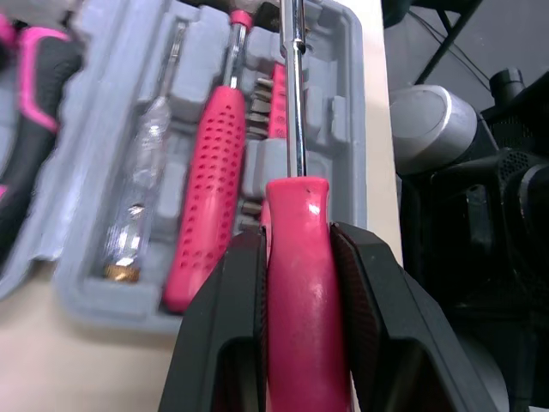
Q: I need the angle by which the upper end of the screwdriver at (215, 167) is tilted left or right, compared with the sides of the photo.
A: Right by 10 degrees
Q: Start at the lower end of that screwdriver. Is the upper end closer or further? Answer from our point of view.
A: Further
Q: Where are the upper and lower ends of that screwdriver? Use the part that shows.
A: (243, 11) and (189, 314)
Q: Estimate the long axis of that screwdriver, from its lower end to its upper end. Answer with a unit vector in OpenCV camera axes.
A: x=0.09, y=-0.92, z=0.39
